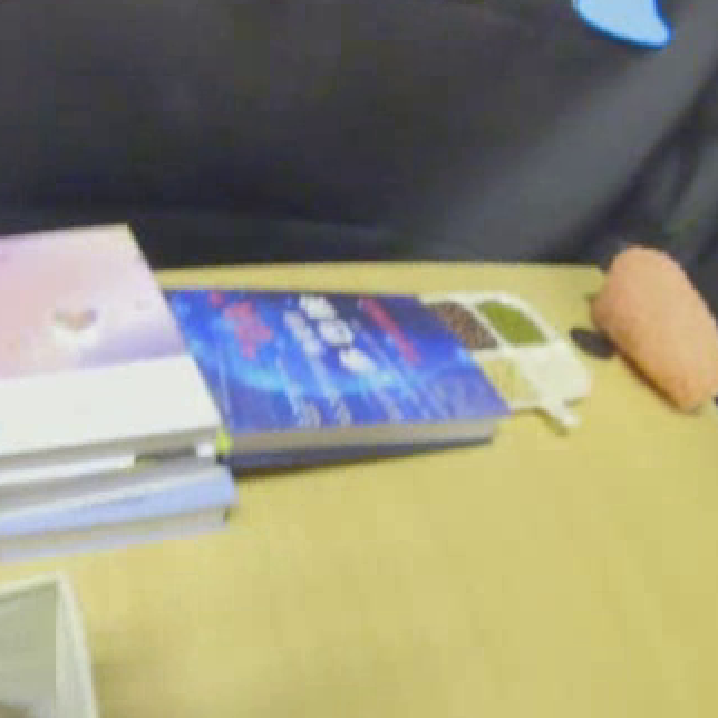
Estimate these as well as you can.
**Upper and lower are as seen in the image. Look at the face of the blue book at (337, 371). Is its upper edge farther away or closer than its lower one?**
Farther away

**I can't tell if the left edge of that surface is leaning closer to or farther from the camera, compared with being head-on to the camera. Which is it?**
Closer

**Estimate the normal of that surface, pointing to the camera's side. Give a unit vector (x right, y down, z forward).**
x=0.35, y=-0.77, z=-0.53

